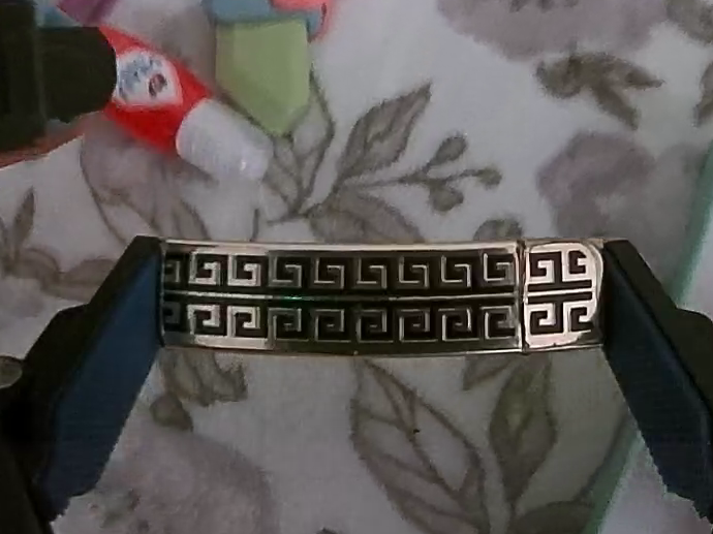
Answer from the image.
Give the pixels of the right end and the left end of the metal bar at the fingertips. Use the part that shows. 605,289 and 159,299
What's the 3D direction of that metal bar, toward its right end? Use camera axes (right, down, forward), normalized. (1.00, -0.02, -0.05)
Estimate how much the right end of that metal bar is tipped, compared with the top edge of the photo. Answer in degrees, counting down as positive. -1
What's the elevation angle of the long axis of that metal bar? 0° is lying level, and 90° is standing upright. 6 degrees.
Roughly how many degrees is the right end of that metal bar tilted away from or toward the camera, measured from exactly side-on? 0 degrees.
